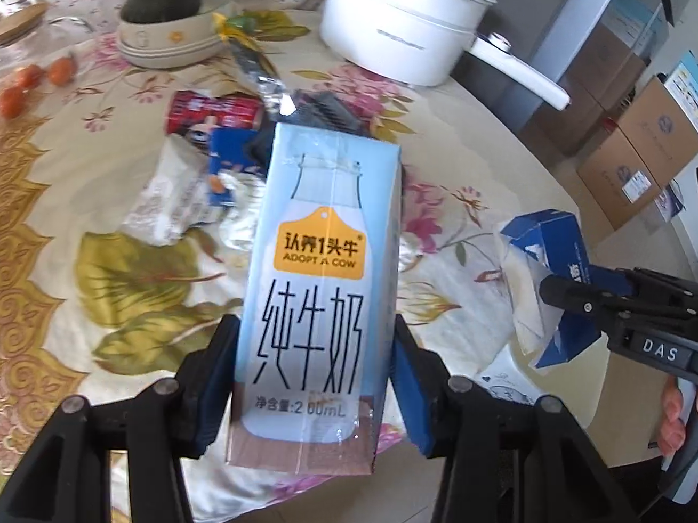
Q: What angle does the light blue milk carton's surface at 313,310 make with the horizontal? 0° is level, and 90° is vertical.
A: 16 degrees
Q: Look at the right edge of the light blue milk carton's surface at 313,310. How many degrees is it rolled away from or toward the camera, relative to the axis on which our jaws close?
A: away by 4 degrees
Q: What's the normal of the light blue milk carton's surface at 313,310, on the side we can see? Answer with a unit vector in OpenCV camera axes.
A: x=0.19, y=-0.19, z=-0.96
